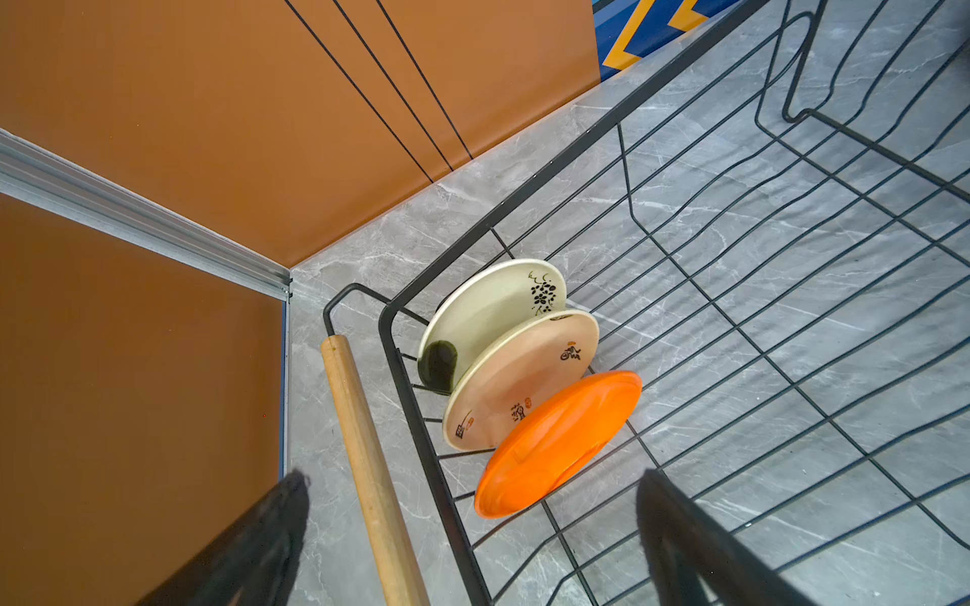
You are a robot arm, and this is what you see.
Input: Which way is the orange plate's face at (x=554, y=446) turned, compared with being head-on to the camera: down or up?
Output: Down
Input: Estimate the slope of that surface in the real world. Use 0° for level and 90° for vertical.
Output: 74 deg
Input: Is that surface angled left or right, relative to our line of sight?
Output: Right
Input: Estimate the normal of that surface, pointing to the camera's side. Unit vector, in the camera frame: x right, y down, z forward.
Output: (0.46, 0.51, -0.72)
